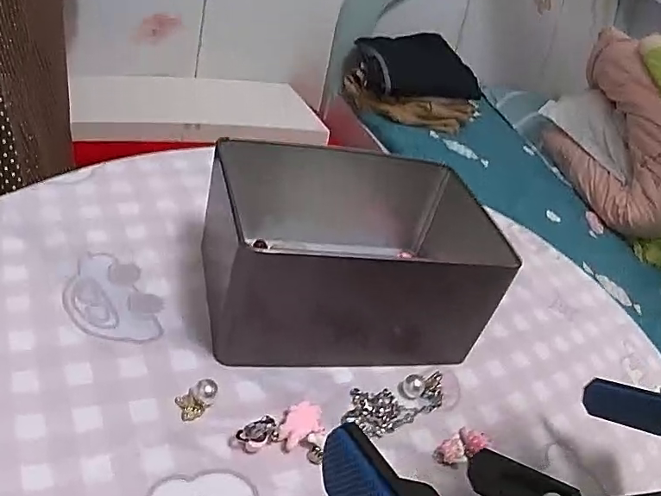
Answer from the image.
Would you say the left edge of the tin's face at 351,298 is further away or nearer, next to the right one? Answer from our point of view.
nearer

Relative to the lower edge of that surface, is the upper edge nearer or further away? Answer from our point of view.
nearer

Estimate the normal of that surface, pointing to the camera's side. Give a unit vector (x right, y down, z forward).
(0.26, 0.62, -0.74)

